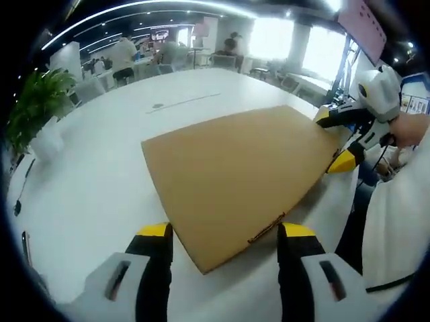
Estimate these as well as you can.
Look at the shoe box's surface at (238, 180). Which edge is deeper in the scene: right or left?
the right edge

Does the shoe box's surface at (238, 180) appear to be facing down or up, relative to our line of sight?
up

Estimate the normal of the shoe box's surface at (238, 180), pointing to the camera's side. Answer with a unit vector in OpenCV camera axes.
x=0.08, y=-0.65, z=-0.76

